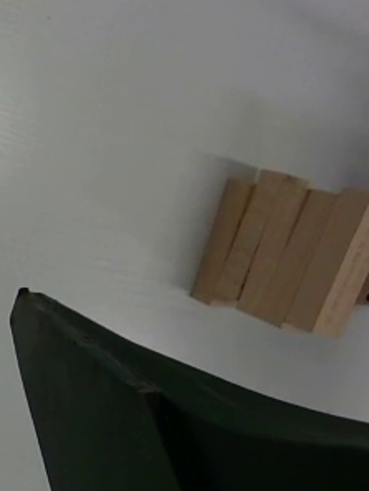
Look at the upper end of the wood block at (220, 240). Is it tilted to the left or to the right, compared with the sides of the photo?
Right
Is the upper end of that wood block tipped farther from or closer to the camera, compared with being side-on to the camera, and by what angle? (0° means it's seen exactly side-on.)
Closer by 5°
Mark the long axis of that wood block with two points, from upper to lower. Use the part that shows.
(241, 179) and (199, 301)
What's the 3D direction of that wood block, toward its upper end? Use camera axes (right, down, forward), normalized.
[0.29, -0.95, -0.11]
